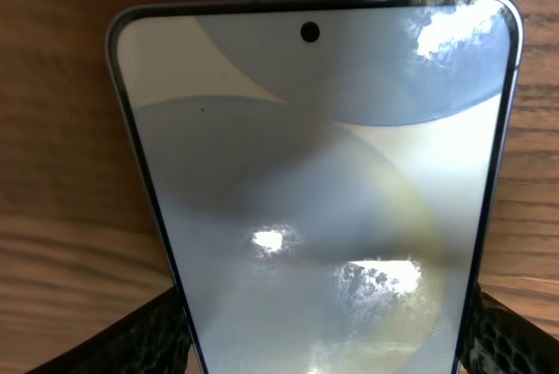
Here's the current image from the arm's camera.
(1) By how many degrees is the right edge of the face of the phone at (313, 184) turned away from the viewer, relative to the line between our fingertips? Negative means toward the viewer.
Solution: 0
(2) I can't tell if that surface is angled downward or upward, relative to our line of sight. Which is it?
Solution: Down.
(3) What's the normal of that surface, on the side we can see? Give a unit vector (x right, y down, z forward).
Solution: [-0.15, 0.43, -0.89]
